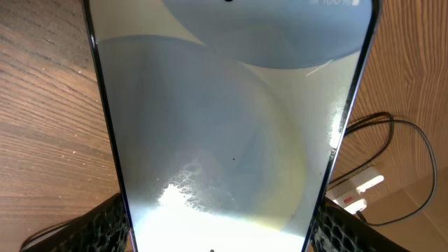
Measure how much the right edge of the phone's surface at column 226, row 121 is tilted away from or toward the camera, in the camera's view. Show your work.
Normal (right, down, forward): x=-0.03, y=0.39, z=-0.92
Result: Toward by 1 degree
